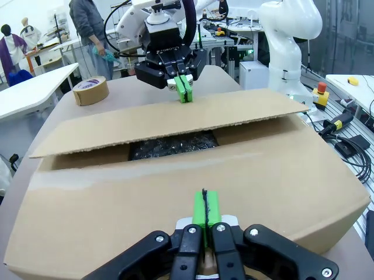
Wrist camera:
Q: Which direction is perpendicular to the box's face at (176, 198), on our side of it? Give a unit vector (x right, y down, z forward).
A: [-0.08, -0.81, -0.58]
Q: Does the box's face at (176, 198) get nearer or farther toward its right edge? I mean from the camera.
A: nearer
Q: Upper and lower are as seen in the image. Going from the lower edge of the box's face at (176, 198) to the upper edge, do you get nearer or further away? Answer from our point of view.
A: further away
